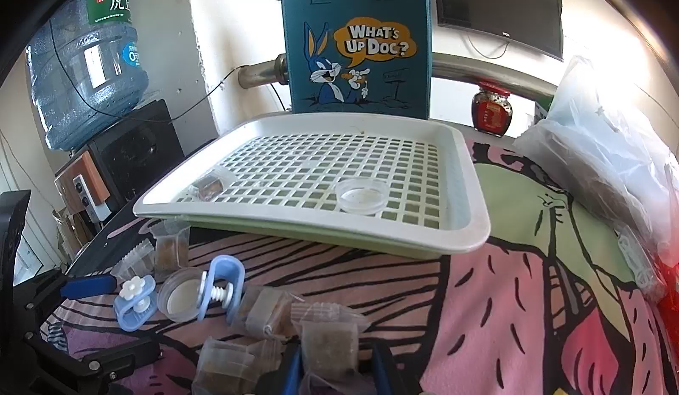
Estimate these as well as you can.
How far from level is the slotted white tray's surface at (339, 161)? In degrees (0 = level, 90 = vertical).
0 degrees.

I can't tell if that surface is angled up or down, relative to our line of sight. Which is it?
Up.

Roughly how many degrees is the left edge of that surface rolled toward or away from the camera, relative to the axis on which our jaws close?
Away from the camera by 5 degrees.

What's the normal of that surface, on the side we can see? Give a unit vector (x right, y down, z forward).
x=-0.07, y=-0.85, z=-0.52

